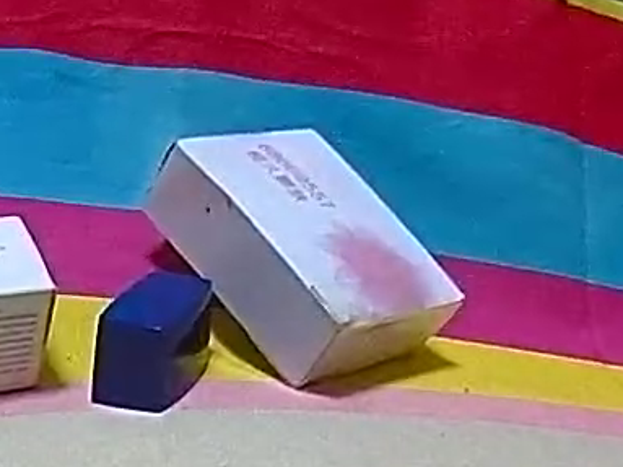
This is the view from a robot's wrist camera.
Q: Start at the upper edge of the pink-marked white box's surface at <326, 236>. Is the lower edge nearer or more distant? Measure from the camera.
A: Nearer.
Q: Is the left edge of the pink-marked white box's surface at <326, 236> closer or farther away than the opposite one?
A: Closer.
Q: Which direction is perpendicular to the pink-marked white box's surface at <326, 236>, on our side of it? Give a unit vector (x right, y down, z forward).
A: [0.45, -0.70, -0.55]
